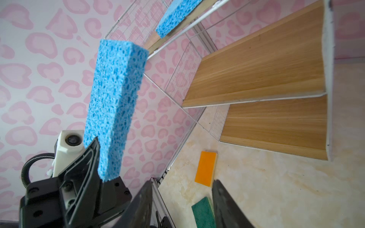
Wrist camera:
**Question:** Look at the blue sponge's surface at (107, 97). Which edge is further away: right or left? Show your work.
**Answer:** Normal (right, down, forward): [-0.64, -0.05, -0.77]
Result: The left edge

